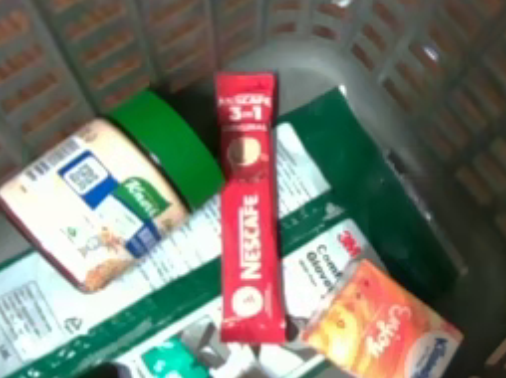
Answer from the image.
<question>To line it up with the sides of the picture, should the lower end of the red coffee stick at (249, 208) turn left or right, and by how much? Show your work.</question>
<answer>Ends: lower (249, 345); upper (249, 74)
Result: 0°.</answer>
